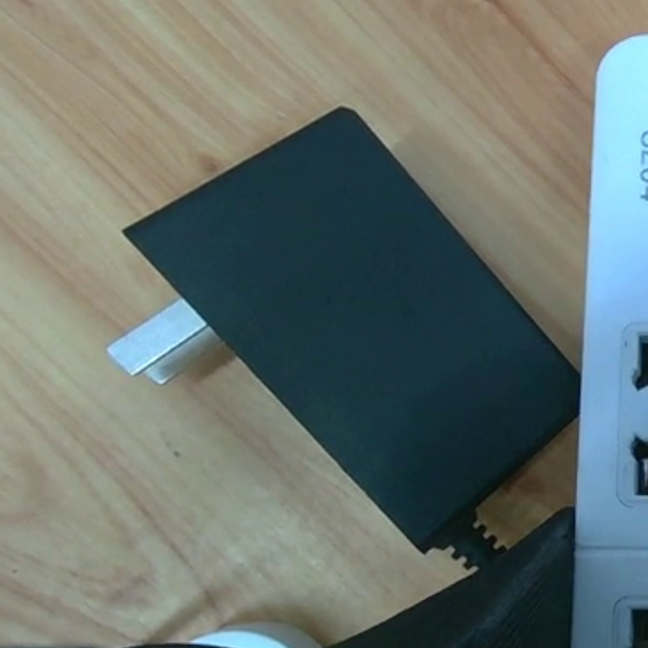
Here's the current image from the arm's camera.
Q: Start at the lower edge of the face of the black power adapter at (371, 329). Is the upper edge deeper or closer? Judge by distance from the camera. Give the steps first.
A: Normal (right, down, forward): x=-0.17, y=-0.21, z=-0.96
Result: deeper
